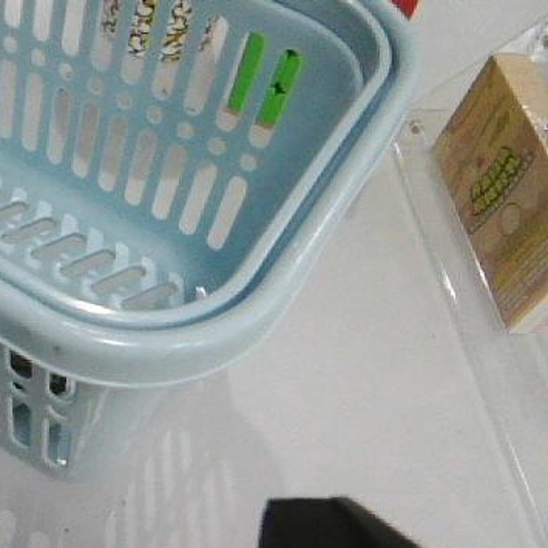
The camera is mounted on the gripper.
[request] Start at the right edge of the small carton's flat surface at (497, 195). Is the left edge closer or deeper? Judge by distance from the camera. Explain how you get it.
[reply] Normal (right, down, forward): [-0.93, -0.06, -0.38]
Result: deeper
